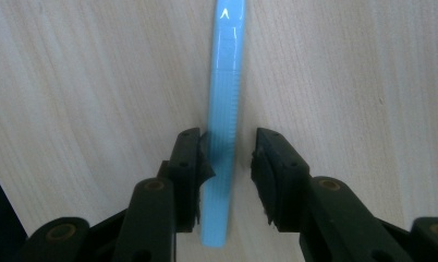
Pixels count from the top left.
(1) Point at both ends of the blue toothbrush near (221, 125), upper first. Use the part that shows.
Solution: (229, 0) and (214, 246)
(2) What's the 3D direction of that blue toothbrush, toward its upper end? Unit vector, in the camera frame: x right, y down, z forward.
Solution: (0.06, -0.97, -0.22)
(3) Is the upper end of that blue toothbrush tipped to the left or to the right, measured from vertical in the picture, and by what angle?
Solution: To the right by 3 degrees
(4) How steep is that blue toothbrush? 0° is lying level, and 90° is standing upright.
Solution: 0 degrees
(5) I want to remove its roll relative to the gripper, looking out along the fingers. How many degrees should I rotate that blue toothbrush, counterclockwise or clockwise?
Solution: Turn it counterclockwise by 2 degrees
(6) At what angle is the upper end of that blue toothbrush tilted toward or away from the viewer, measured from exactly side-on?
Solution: Toward the viewer by 15 degrees
